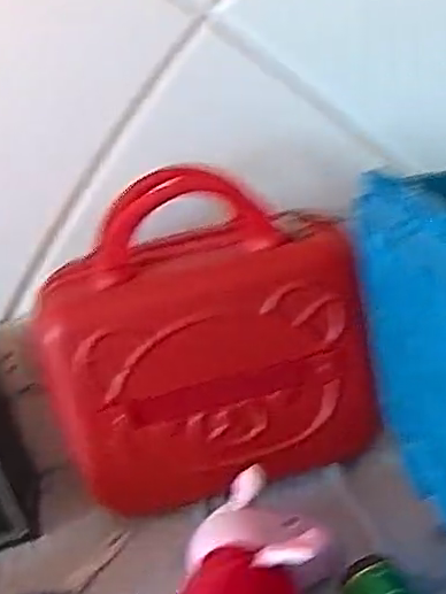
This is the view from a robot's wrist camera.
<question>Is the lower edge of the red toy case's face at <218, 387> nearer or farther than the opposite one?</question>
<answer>farther</answer>
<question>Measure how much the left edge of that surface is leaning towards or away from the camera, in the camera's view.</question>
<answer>9 degrees towards</answer>
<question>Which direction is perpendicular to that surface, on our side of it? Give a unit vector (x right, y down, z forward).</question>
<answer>(0.13, 0.32, -0.94)</answer>
